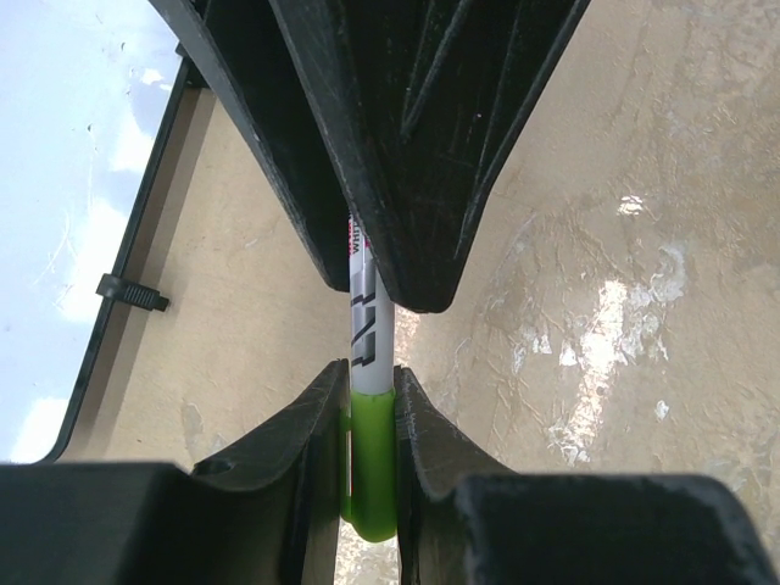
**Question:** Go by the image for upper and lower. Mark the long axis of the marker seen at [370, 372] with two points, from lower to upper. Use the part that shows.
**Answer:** [374, 541] and [367, 217]

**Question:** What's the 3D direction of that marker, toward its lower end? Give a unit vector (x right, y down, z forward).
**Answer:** (0.01, 0.98, 0.21)

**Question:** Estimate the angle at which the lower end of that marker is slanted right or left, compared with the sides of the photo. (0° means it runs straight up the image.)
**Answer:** Right by 1°.

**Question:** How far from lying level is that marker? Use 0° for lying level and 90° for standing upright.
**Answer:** 20°.

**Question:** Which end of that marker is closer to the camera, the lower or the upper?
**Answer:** Upper.

